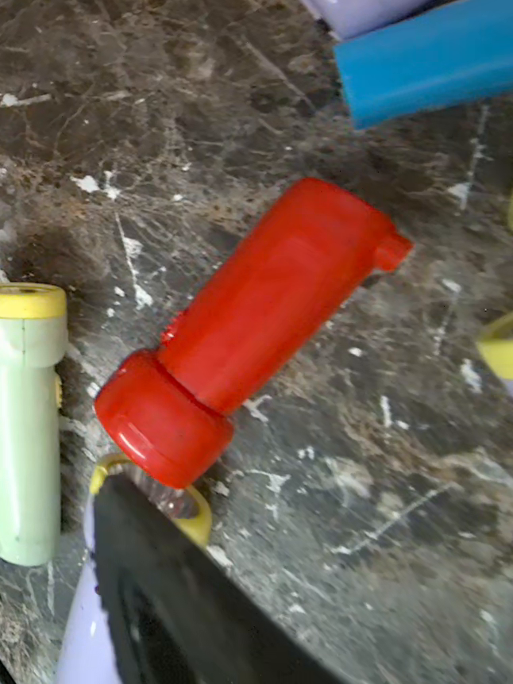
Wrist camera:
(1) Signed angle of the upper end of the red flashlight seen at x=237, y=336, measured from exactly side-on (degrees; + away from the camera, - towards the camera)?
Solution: -4
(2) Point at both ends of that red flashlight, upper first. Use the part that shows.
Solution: x=363, y=202 and x=125, y=453
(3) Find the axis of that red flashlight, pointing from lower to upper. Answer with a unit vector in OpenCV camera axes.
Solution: [0.66, -0.75, -0.06]
